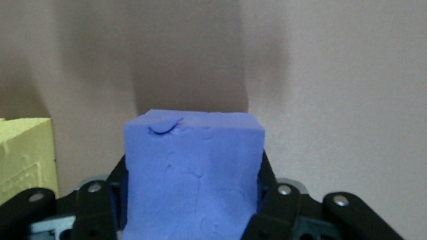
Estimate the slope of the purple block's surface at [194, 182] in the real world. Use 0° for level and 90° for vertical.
9 deg
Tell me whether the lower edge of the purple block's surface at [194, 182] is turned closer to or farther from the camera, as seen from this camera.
farther
